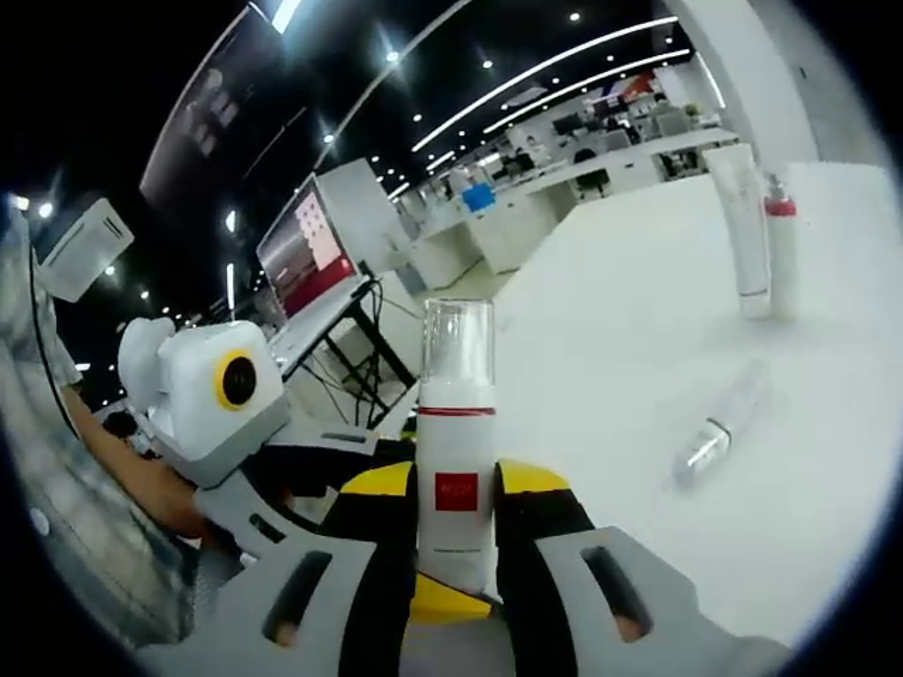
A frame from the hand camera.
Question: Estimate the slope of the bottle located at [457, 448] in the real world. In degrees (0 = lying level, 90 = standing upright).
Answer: 45 degrees

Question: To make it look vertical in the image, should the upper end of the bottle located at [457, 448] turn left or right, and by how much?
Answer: turn it 1 degree left

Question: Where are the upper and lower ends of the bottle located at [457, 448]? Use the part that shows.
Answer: [458, 300] and [454, 593]

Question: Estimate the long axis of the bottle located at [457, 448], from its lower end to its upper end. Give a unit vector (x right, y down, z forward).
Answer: (0.01, -0.99, 0.17)

